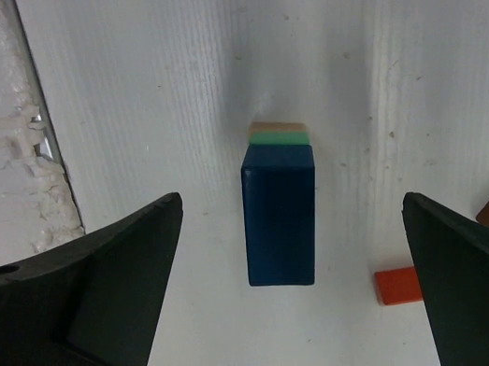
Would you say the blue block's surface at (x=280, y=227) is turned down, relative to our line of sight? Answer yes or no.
Yes.

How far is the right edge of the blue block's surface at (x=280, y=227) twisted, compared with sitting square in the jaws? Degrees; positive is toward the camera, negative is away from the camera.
1

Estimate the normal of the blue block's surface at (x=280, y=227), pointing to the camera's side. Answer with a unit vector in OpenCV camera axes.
x=-0.15, y=0.38, z=-0.91

